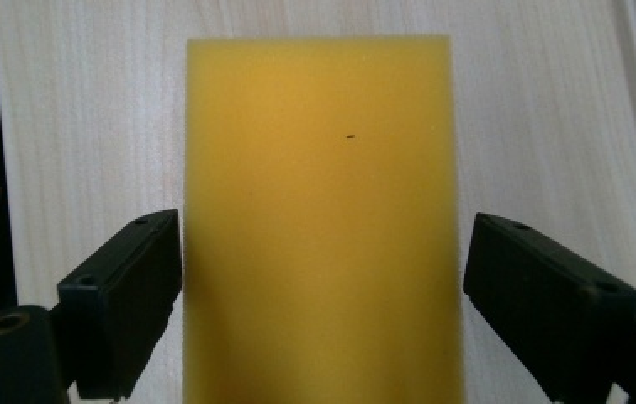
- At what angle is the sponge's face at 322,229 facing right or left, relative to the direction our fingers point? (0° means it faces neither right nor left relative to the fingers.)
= 2° left
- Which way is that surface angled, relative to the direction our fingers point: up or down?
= Up
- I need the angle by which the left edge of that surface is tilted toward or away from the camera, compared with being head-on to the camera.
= 4° toward
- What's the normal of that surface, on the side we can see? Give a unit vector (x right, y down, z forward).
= x=0.05, y=-0.06, z=-1.00
